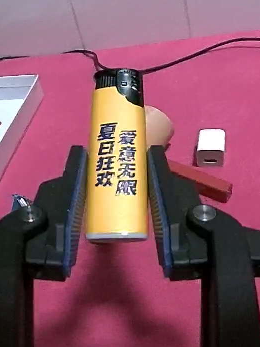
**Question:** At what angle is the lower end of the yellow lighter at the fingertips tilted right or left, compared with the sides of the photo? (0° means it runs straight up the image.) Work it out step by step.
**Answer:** Ends: lower (x=115, y=242); upper (x=118, y=68)
Result: 1° left

